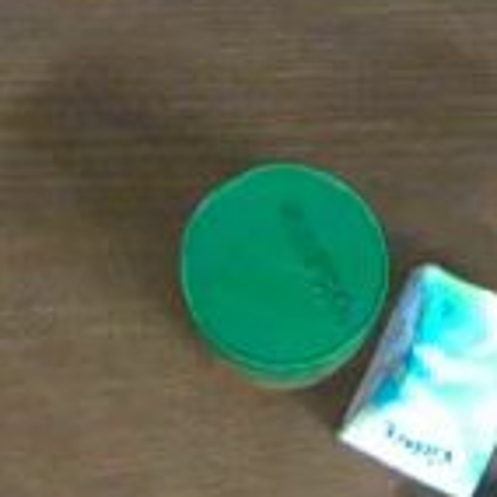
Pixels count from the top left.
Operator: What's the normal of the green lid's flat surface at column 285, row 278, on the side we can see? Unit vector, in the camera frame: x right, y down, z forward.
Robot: [0.00, -0.19, -0.98]
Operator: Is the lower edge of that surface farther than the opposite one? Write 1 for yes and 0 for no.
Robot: 0
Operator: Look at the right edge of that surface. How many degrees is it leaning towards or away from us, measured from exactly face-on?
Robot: 2 degrees away.
